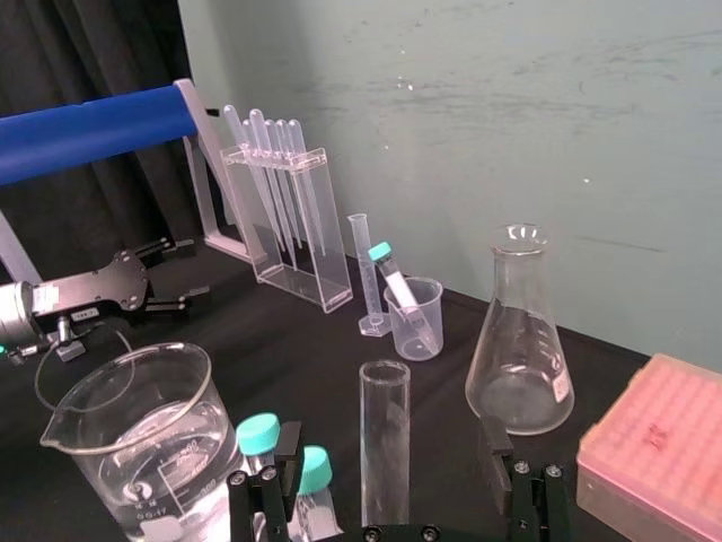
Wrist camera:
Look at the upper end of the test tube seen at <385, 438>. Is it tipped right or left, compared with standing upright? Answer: right
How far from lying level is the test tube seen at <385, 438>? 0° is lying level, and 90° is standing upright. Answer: 71 deg
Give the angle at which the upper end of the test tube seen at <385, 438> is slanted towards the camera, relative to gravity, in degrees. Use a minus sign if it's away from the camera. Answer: -16
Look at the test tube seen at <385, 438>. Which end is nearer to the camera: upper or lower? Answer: upper
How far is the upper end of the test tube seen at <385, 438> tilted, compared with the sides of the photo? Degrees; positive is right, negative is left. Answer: 0
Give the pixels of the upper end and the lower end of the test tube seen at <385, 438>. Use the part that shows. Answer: <384, 360> and <385, 525>
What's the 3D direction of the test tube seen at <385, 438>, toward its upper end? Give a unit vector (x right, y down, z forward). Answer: (-0.02, -0.98, -0.19)
